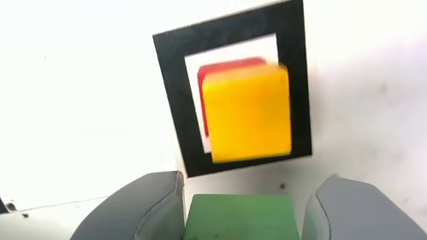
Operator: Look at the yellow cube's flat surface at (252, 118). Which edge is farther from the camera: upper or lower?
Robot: The lower edge.
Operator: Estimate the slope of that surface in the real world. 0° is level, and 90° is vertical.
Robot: 1°.
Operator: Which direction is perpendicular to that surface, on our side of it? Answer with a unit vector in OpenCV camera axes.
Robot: (-0.01, 0.26, -0.97)
